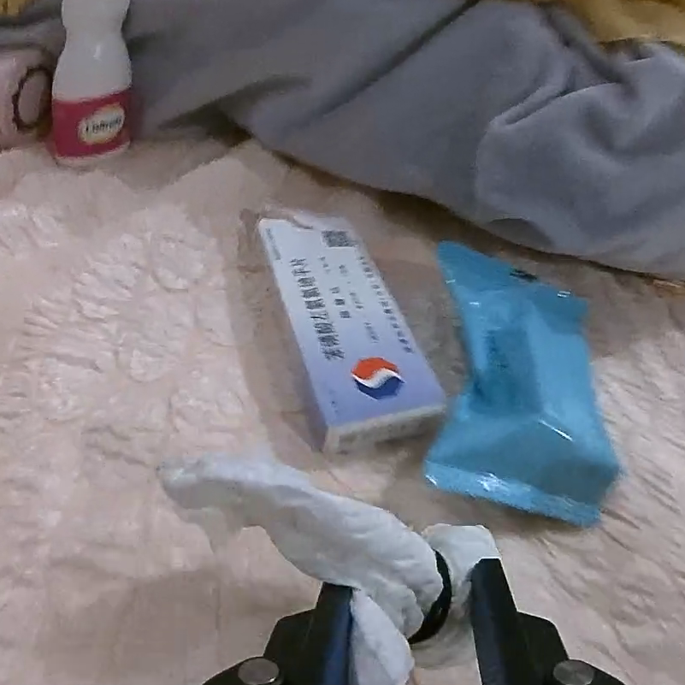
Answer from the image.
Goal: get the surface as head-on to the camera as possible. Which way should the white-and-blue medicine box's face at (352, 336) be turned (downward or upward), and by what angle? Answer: turn it 42 deg downward
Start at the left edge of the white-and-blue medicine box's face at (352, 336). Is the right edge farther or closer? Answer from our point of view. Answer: farther
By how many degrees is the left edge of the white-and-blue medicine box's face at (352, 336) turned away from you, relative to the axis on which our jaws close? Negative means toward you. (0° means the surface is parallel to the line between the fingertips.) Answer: -16
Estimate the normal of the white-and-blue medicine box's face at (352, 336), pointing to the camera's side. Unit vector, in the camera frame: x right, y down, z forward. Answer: [0.18, -0.65, -0.74]
